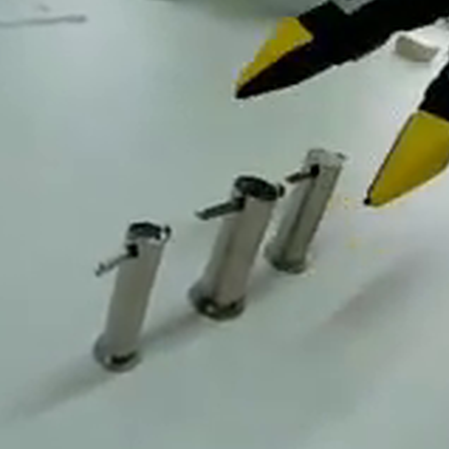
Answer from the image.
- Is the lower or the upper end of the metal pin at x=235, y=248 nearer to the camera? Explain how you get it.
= Ends: upper x=259, y=178; lower x=211, y=317
Axis, lower to upper (right, down, forward): x=0.25, y=-0.79, z=-0.56
Result: The upper end
